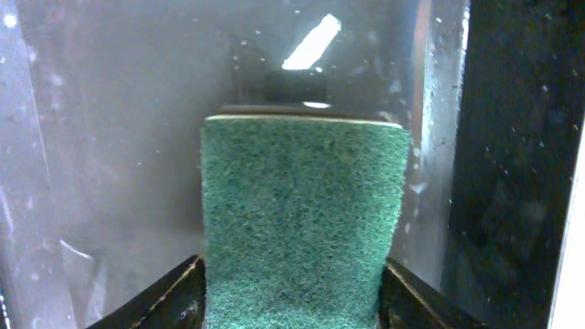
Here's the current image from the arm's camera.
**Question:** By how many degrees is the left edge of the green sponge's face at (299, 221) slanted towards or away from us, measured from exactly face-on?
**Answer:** 2° towards.

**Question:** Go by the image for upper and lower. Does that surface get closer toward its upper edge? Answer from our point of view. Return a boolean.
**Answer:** True

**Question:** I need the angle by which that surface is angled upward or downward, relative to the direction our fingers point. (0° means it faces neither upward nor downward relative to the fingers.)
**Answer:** 14° up.

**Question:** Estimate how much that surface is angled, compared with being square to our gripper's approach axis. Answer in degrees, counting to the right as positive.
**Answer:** 0

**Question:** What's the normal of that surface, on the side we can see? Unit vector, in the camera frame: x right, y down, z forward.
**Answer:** [0.00, 0.19, -0.98]

